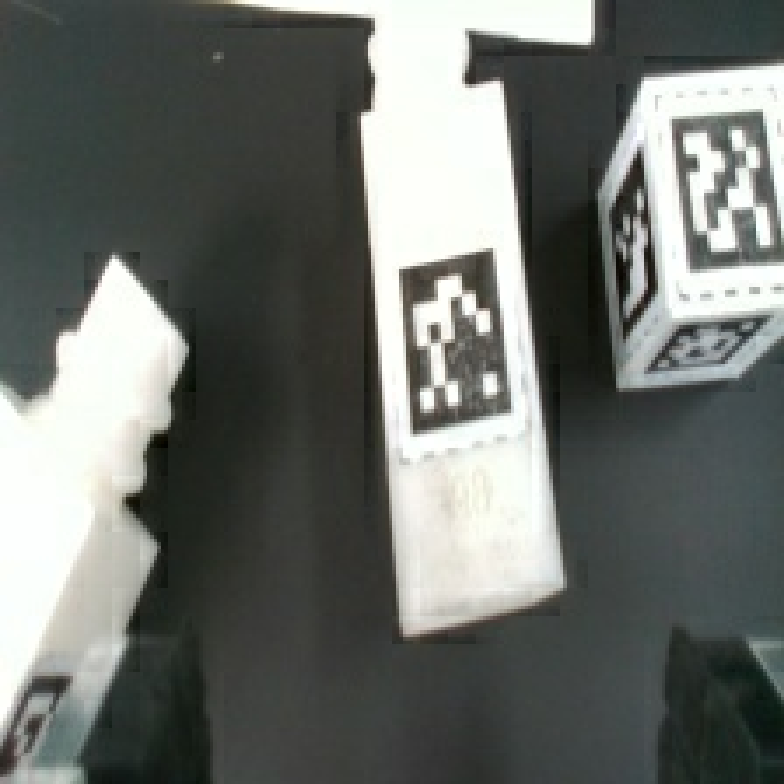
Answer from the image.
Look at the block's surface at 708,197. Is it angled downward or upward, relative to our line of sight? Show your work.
Normal (right, down, forward): x=-0.02, y=-0.25, z=-0.97
Result: up

